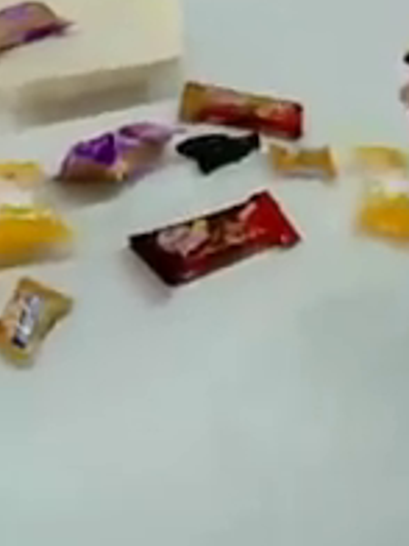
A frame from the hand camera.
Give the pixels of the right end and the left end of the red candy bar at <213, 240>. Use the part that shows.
<289, 211> and <137, 267>

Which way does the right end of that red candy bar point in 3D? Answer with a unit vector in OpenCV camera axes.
(0.81, -0.34, 0.48)

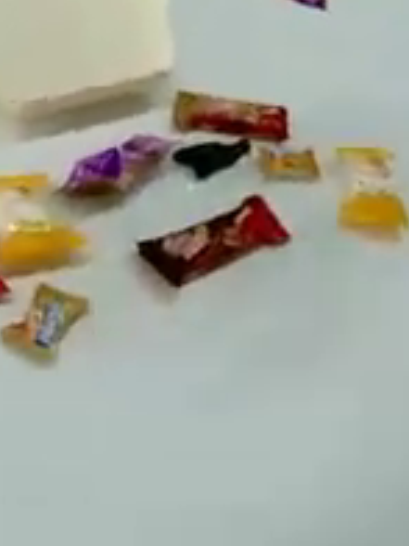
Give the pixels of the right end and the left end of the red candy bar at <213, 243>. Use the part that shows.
<279, 213> and <145, 270>

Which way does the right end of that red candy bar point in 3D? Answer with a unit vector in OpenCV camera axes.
(0.77, -0.36, 0.52)

